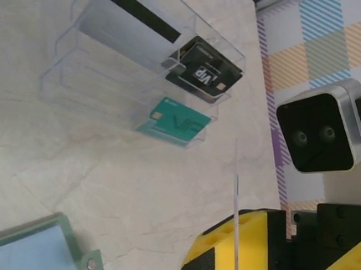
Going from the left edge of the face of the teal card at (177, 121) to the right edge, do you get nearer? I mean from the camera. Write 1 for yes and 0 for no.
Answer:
0
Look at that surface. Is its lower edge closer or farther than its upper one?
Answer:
Farther.
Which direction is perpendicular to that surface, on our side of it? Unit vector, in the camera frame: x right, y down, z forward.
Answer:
(0.40, 0.70, -0.60)
